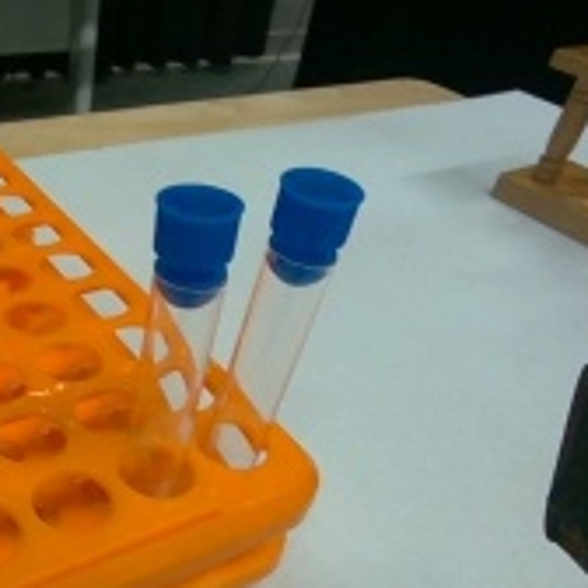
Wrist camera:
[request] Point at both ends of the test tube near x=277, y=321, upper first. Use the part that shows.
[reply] x=330, y=171 and x=226, y=465
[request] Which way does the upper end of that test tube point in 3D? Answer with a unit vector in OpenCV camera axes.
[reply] x=0.27, y=-0.78, z=-0.56
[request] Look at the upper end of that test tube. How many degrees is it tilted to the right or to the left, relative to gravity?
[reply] 3° right.
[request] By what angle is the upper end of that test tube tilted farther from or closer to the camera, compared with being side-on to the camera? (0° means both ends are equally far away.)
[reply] 38° closer.
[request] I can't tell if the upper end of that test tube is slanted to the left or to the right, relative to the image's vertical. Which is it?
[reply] Right.
